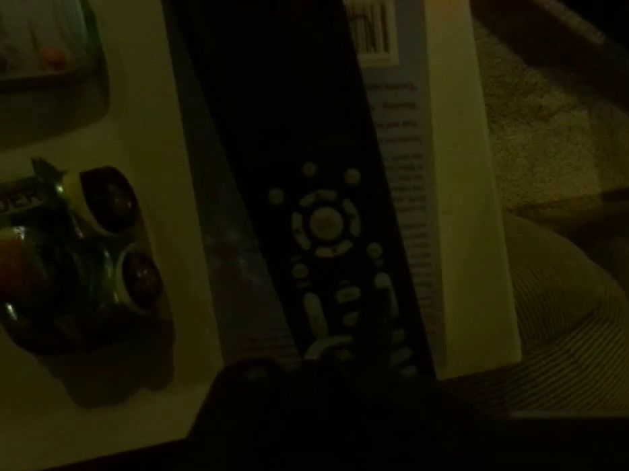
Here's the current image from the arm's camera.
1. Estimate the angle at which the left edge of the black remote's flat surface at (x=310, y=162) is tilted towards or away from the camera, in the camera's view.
6 deg away from the camera
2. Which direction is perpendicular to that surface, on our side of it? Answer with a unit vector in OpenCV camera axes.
[-0.10, 0.16, -0.98]
